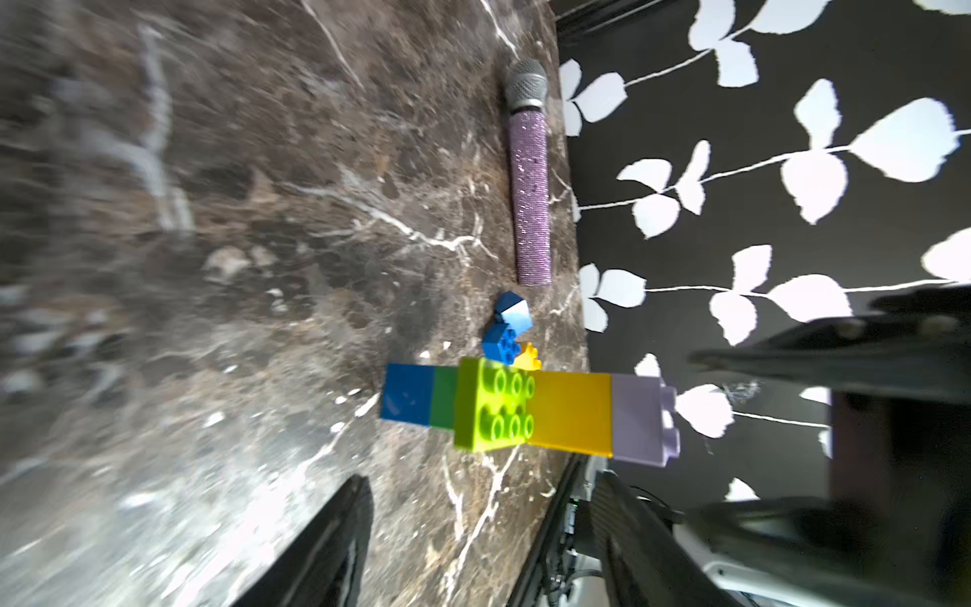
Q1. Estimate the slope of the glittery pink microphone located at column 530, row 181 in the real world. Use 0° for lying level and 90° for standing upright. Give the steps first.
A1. Ends: upper column 526, row 59; lower column 533, row 285
Axis, lower to upper (right, down, forward): [-0.04, -0.99, -0.11]
Up: [0.88, -0.05, -0.48]
Result: 4°

